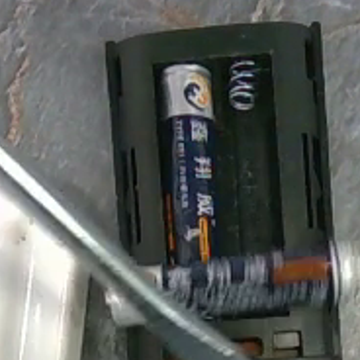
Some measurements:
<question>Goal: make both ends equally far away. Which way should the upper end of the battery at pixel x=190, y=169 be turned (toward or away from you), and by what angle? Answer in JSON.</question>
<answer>{"turn": "toward", "degrees": 20}</answer>
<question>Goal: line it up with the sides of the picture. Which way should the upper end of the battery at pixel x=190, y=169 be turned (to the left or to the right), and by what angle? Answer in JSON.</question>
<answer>{"turn": "none", "degrees": 0}</answer>
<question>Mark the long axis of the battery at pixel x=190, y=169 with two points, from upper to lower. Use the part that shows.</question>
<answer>x=190, y=65 and x=190, y=265</answer>
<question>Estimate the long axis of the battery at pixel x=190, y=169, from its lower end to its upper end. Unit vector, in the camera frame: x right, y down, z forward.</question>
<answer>(0.02, -0.95, 0.32)</answer>
